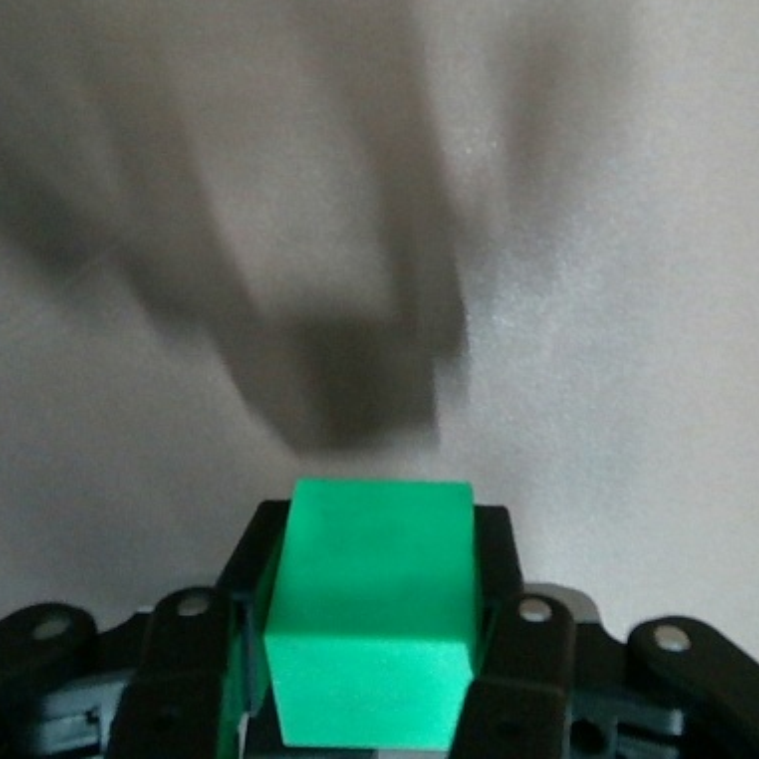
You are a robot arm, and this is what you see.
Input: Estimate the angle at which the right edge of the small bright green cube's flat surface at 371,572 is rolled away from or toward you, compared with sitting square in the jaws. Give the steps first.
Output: Normal (right, down, forward): x=-0.01, y=-0.76, z=-0.65
Line between the fingertips: x=1.00, y=-0.01, z=-0.07
Result: 3 degrees away.
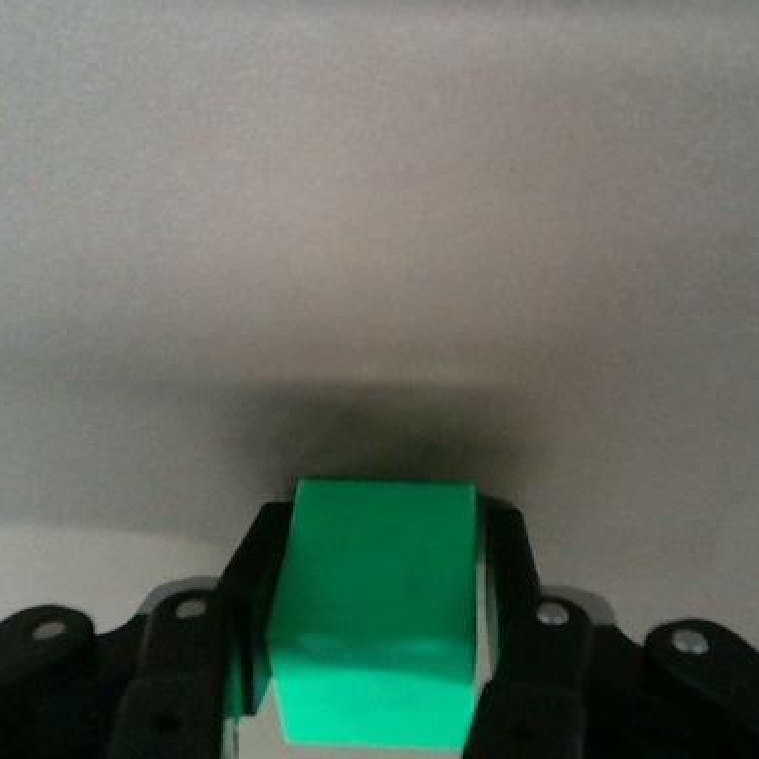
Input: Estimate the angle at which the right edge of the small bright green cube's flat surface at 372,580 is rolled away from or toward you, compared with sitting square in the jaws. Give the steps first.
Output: Normal (right, down, forward): x=-0.04, y=-0.67, z=-0.74
Line between the fingertips: x=1.00, y=-0.01, z=-0.08
Result: 2 degrees away.
